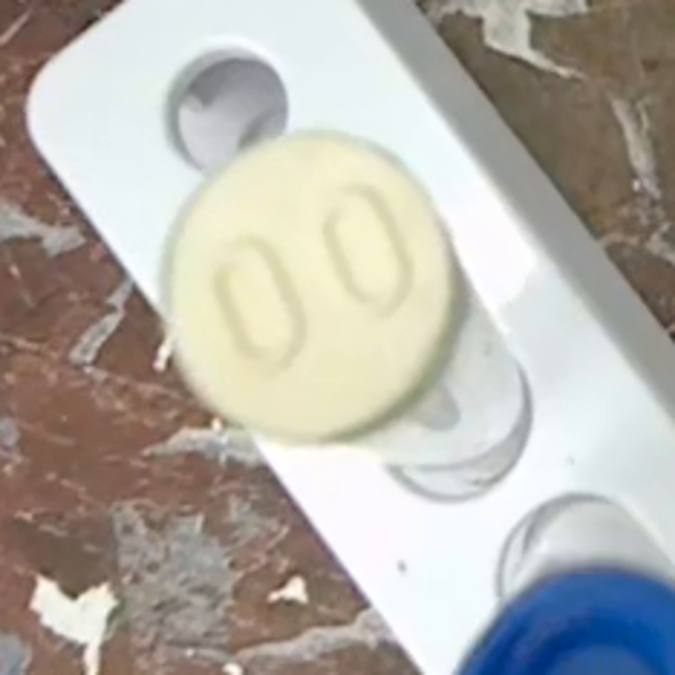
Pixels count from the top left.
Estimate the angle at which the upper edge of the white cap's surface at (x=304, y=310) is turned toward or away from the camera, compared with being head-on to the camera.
4 degrees away from the camera.
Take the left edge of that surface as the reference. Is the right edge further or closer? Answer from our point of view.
Closer.
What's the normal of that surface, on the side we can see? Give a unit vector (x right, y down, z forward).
x=-0.15, y=-0.05, z=-0.99
